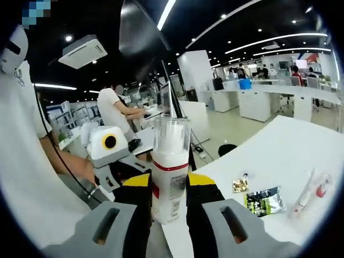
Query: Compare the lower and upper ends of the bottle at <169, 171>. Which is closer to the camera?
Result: the upper end
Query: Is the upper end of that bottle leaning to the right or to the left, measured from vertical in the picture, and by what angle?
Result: to the right by 6°
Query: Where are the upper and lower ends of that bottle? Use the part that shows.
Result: <174, 118> and <164, 224>
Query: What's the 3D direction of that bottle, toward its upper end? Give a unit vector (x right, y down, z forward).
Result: [0.08, -0.99, -0.11]
